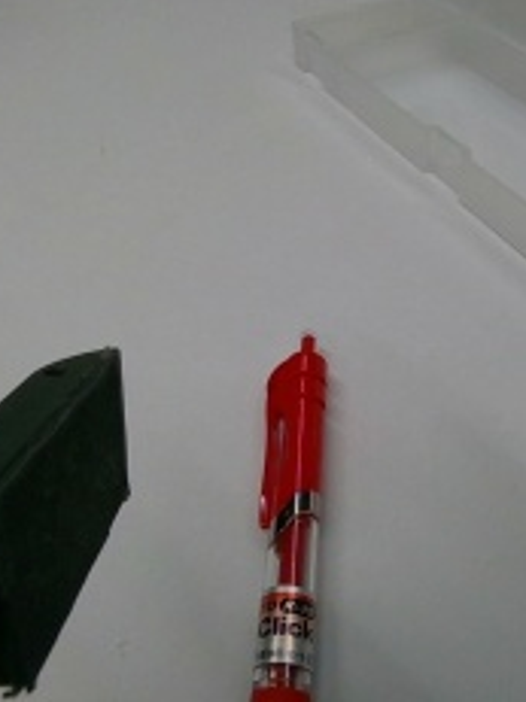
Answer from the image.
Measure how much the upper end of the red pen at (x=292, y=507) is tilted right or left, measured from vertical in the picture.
right by 2°

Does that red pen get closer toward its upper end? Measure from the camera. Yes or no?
no

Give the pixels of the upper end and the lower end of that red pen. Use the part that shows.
(x=299, y=335) and (x=283, y=701)

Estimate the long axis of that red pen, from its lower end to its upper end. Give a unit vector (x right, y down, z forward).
(0.07, -0.75, 0.66)

